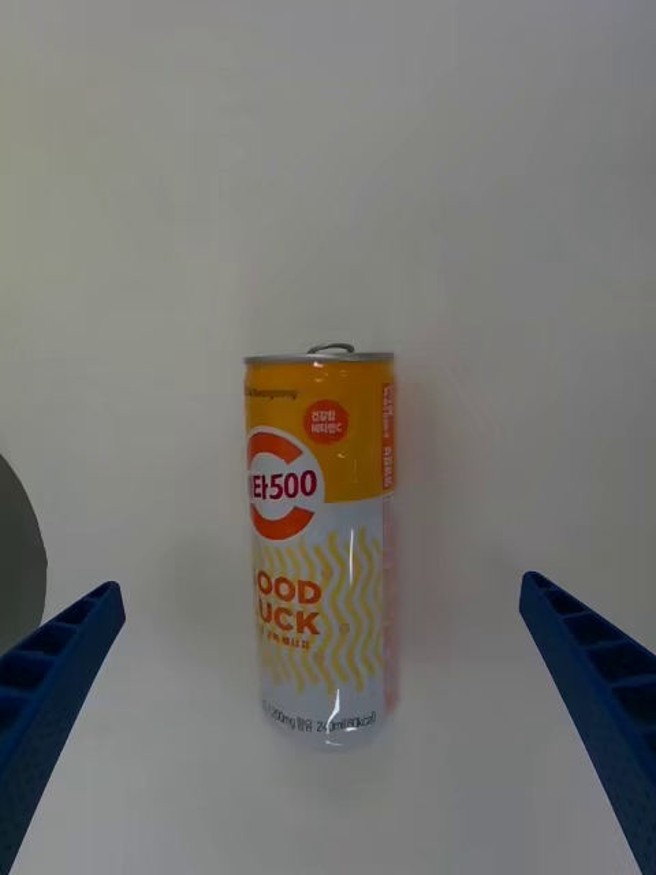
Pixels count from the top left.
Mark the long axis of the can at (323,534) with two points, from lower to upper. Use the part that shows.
(333,746) and (314,345)
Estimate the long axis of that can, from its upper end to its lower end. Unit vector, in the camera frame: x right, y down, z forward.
[0.04, 0.99, 0.13]
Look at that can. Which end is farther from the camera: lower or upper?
Lower.
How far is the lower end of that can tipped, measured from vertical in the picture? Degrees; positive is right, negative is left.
3
